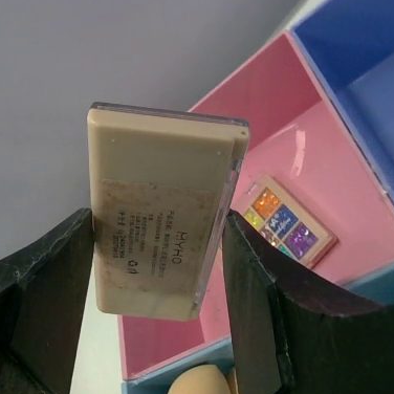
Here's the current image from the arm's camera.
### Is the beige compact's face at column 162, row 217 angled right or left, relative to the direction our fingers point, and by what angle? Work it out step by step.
Normal (right, down, forward): (0.02, 0.67, -0.74)
Fingers: (-0.03, -0.81, 0.59)
Result: 1° left

